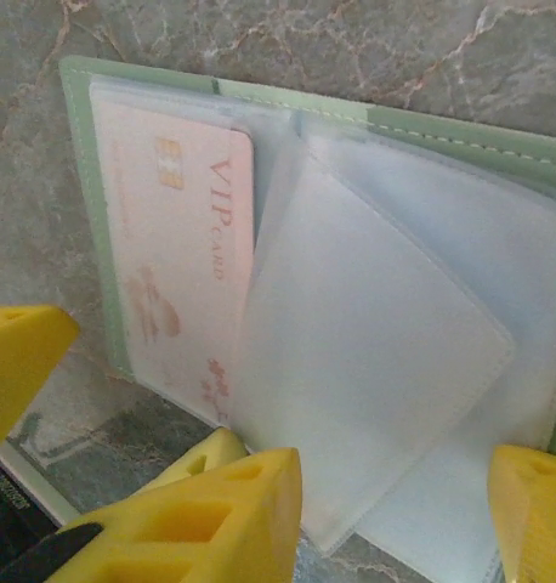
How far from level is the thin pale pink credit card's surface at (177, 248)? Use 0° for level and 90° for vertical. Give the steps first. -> Normal (right, down, forward): x=-0.67, y=0.33, z=-0.66
Up: x=-0.72, y=0.27, z=-0.64
Result: 5°.
